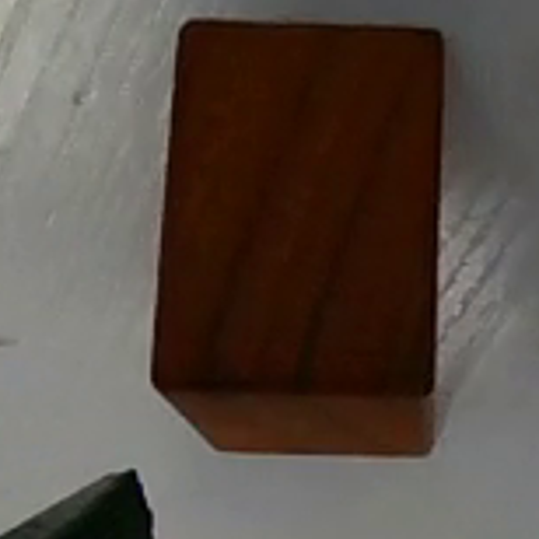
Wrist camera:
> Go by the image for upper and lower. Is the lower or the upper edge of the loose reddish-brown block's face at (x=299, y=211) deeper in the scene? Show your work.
Normal (right, down, forward): [-0.10, -0.22, -0.97]
Result: The upper edge
